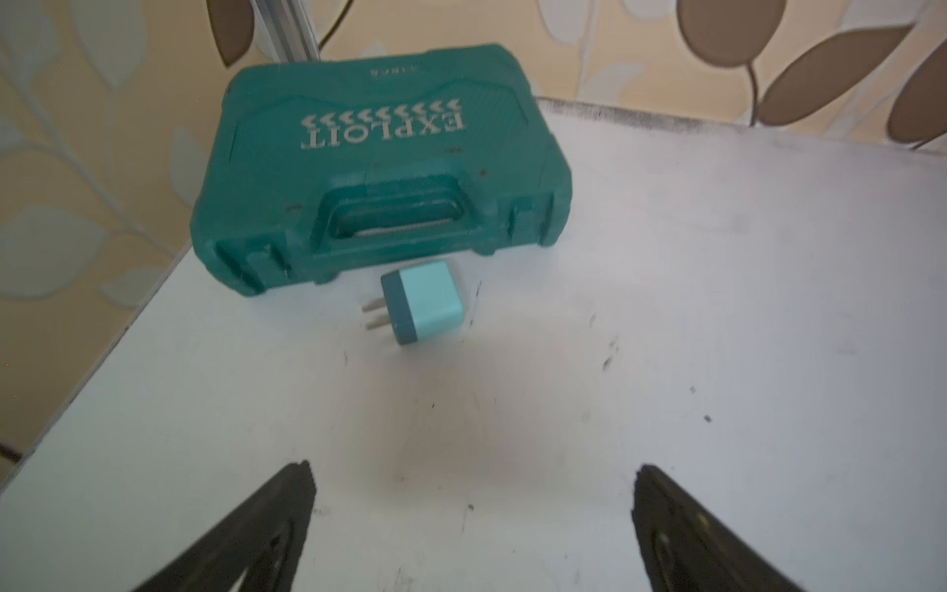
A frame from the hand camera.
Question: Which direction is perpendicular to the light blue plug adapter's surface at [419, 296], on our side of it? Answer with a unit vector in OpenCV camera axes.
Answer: [0.08, -0.45, -0.89]

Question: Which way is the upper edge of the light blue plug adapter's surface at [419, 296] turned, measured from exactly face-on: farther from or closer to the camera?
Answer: farther

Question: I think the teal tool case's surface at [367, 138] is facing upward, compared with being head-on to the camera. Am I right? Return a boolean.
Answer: true

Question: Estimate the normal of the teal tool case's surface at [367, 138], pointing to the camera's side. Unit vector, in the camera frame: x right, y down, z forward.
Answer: [0.02, -0.50, -0.86]

